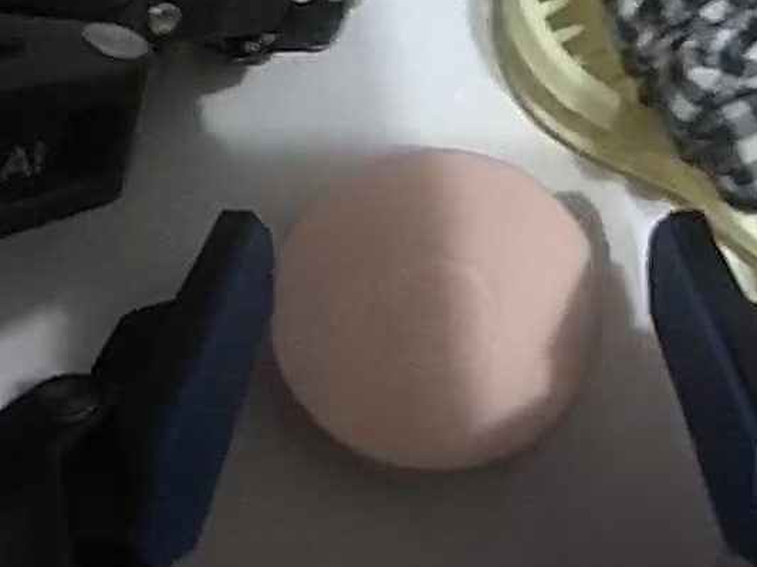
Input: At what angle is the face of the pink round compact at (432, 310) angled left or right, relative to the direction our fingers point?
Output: 3 degrees left
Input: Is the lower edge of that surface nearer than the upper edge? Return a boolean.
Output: true
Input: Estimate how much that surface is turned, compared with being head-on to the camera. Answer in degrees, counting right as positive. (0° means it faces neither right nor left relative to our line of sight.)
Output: -4
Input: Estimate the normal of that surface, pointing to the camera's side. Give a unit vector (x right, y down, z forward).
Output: x=-0.12, y=-0.21, z=-0.97
